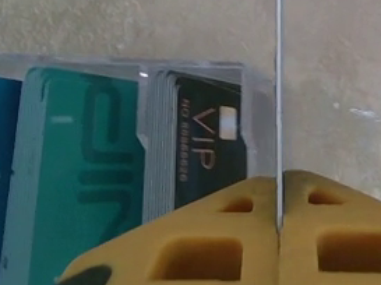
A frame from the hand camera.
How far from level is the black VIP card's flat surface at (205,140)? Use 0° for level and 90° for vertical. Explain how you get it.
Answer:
Normal (right, down, forward): x=0.67, y=-0.03, z=-0.74
Up: x=-0.08, y=-0.07, z=-1.00
Result: 46°.
